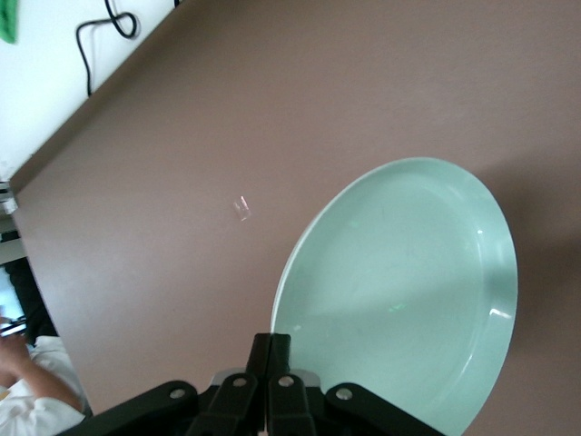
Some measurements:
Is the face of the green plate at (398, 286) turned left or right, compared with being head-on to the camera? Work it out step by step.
Normal (right, down, forward): x=0.34, y=0.14, z=-0.93
Result: right
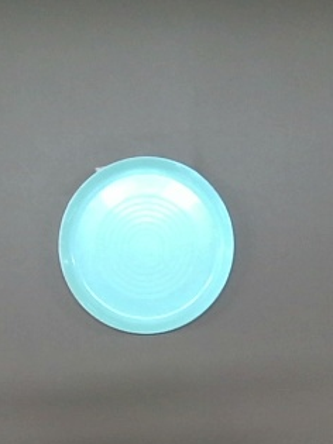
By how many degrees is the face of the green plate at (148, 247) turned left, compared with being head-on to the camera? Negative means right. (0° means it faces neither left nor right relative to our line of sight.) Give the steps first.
Normal (right, down, forward): x=0.04, y=-0.08, z=-1.00
Result: 0
